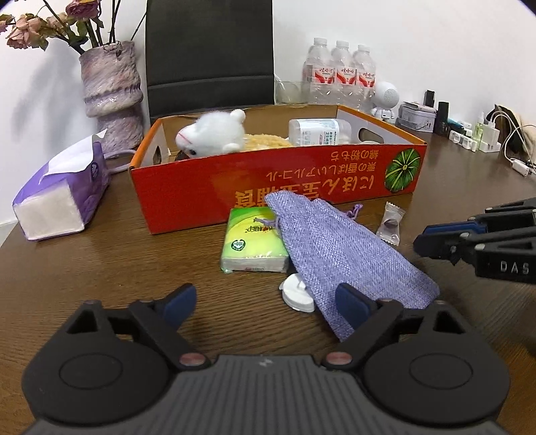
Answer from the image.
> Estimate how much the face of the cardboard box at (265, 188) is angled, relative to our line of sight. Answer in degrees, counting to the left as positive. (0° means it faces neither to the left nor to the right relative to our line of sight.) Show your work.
Normal (right, down, forward): x=0.28, y=0.59, z=-0.76
Result: -18
